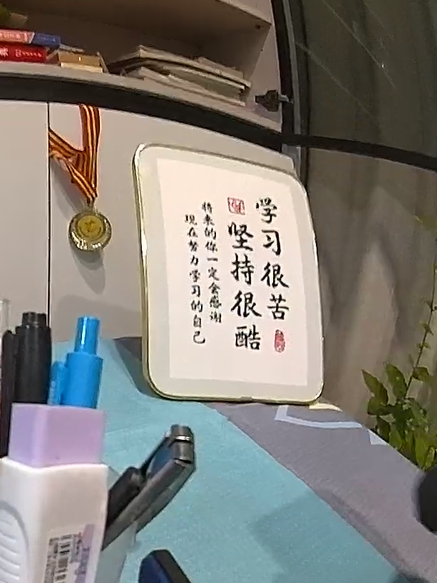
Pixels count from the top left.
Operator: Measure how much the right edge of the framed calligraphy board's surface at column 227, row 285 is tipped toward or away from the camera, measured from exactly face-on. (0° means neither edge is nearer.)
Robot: 28° away.
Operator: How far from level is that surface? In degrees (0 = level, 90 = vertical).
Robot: 65°.
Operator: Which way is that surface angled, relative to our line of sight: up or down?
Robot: Up.
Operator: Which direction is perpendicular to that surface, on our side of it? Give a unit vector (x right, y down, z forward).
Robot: [0.43, -0.21, -0.88]
